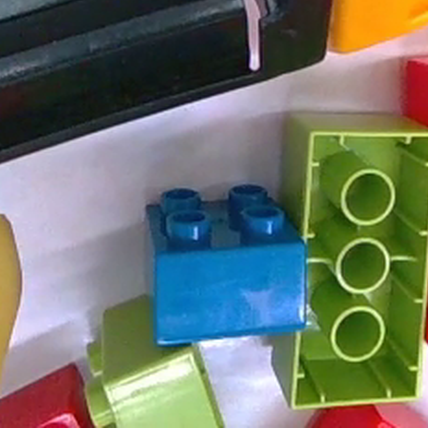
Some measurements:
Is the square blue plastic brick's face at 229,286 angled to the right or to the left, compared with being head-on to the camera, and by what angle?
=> 9 degrees to the right
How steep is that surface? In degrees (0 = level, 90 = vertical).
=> 3 degrees
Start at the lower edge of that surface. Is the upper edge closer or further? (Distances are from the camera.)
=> Closer
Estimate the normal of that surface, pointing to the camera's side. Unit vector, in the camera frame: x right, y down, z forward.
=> x=0.13, y=0.29, z=-0.95
